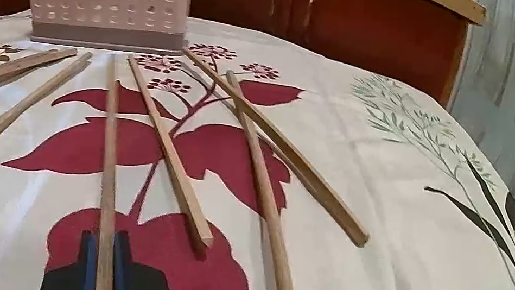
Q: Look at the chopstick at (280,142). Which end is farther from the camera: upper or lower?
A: Upper
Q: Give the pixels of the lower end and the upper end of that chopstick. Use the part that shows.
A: (364,244) and (184,49)
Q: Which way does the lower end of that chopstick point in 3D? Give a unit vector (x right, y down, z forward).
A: [0.49, 0.56, -0.67]
